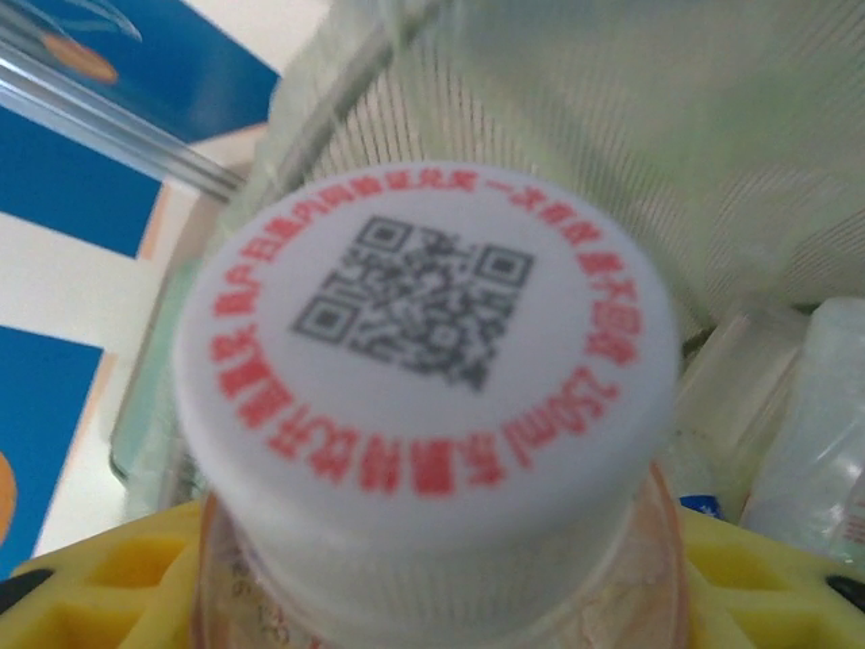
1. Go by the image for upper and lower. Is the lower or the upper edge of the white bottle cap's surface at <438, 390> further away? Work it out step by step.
Normal (right, down, forward): [0.03, -0.57, -0.82]
Result: upper
